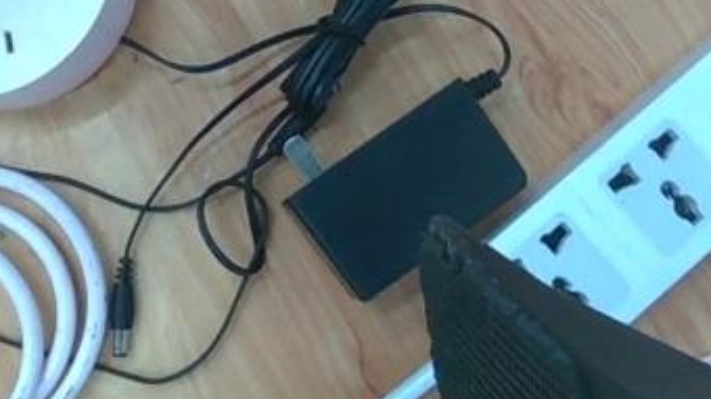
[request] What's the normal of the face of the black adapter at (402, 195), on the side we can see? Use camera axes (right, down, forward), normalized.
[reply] x=0.16, y=-0.05, z=-0.99
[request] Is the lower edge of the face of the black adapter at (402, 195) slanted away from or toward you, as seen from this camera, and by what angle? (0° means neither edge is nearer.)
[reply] 3° toward
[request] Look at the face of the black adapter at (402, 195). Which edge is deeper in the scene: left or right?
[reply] right
